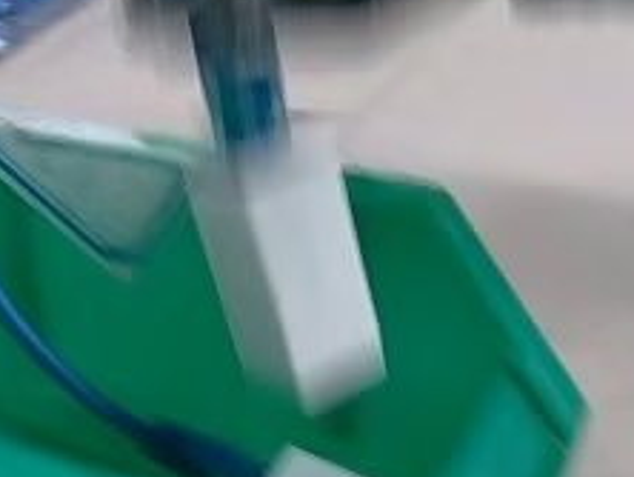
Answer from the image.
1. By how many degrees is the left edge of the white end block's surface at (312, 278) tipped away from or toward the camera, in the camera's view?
32° toward
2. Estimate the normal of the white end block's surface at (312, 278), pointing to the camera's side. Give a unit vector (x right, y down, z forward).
[0.53, -0.01, -0.85]
